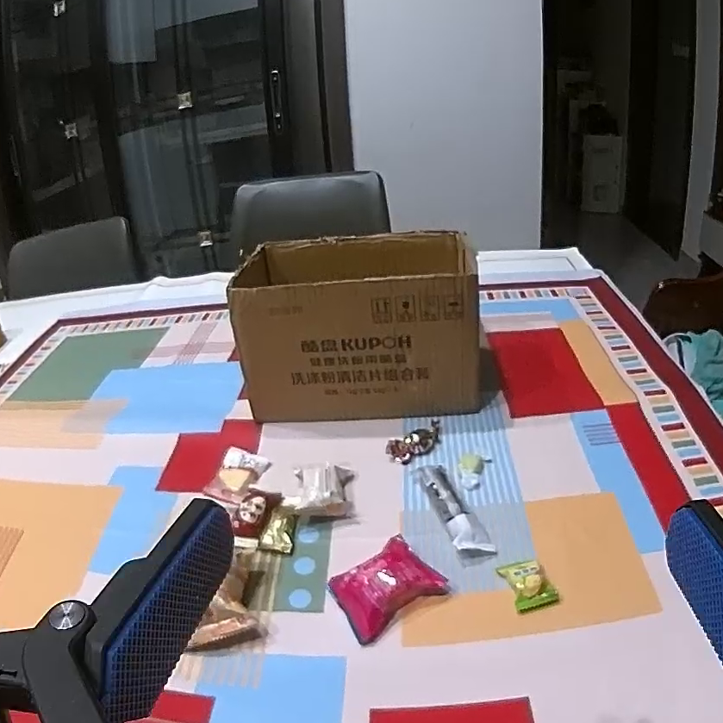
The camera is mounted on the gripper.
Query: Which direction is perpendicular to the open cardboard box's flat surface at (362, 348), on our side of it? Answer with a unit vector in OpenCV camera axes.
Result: (-0.09, 0.51, -0.86)
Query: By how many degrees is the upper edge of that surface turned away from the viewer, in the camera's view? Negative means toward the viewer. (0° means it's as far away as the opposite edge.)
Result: -29
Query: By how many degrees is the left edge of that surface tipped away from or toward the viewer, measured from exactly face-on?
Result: 6° away from the viewer
